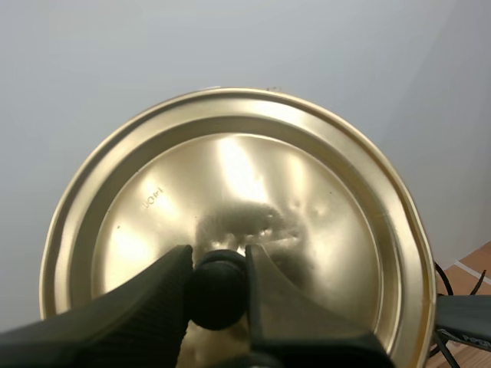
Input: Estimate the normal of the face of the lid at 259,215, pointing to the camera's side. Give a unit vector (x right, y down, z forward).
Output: [-0.12, -0.05, -0.99]
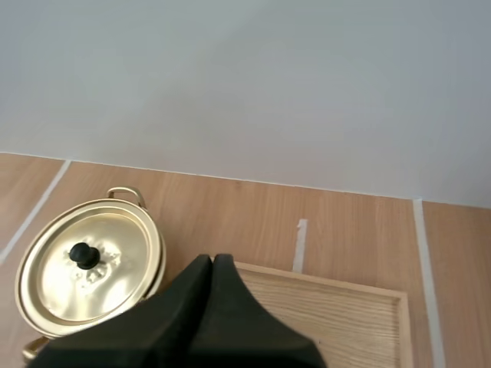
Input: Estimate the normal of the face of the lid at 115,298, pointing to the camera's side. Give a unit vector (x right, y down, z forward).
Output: [-0.08, -0.55, -0.83]
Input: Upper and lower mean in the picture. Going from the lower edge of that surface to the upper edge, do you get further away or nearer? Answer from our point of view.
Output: Further away
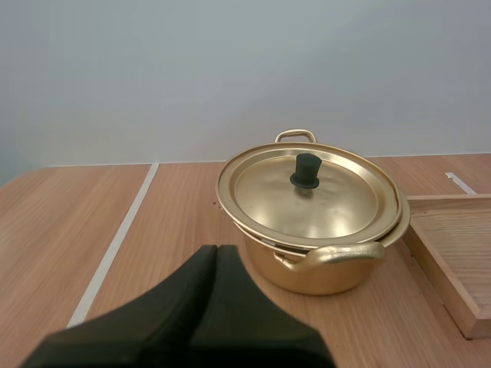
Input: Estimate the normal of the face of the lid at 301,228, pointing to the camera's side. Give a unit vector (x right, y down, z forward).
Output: [0.00, -0.83, -0.56]
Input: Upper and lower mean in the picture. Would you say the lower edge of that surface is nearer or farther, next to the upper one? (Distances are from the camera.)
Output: Nearer
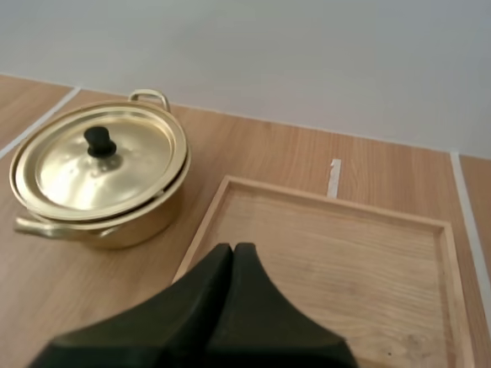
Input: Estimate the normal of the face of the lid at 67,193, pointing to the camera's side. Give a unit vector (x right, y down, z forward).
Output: [-0.01, -0.63, -0.78]
